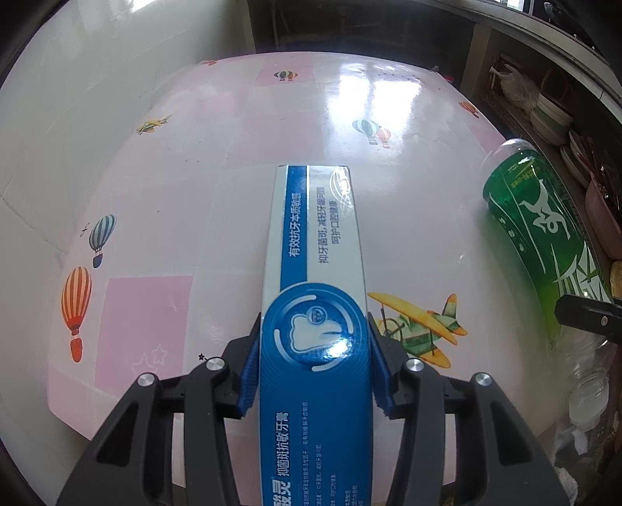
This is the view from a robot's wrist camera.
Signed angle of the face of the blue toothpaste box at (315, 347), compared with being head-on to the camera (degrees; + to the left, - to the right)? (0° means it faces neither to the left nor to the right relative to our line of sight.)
0

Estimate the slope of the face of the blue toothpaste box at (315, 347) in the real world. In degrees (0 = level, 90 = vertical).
6°

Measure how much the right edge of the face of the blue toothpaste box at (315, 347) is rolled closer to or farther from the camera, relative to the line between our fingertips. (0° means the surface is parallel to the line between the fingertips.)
2° closer

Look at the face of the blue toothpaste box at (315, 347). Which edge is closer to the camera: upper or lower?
lower

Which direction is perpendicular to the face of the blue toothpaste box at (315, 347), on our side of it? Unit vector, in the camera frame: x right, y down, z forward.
(-0.01, -0.55, -0.83)

